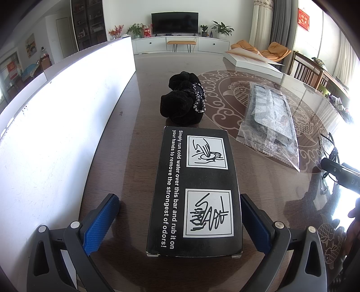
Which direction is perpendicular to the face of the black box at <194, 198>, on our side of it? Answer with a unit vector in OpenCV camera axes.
[0.01, -0.63, -0.77]
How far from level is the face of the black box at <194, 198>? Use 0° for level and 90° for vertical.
0°
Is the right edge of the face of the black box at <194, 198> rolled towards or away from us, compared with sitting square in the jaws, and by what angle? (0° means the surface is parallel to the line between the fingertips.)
2° towards
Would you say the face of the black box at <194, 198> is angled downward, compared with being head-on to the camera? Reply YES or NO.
NO
